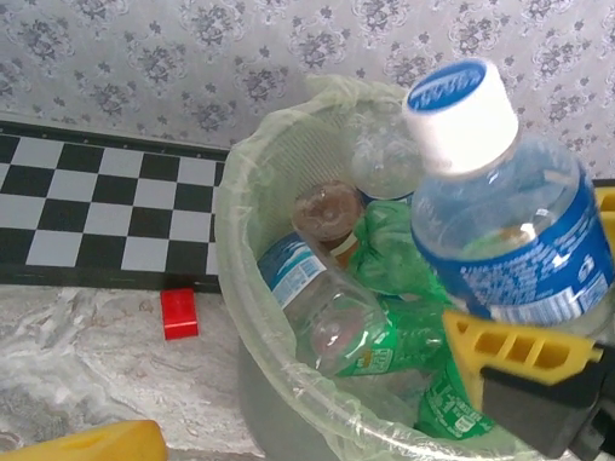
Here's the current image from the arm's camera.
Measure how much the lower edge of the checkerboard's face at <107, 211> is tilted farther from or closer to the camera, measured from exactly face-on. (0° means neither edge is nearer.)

38° closer

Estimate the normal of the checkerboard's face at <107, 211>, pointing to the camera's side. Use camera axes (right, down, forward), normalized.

(0.17, -0.58, -0.80)

